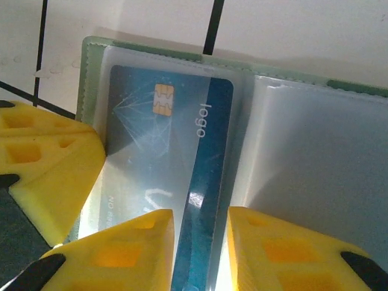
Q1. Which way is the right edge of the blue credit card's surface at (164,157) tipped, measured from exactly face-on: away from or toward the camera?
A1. toward the camera

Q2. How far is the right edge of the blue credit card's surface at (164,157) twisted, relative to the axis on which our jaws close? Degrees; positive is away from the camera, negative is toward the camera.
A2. -31

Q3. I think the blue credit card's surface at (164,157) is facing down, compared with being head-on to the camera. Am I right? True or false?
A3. true

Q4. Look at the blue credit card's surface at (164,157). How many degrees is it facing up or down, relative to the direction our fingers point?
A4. up by 23°

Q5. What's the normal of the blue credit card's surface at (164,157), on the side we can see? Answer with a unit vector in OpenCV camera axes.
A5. x=-0.52, y=0.15, z=-0.84

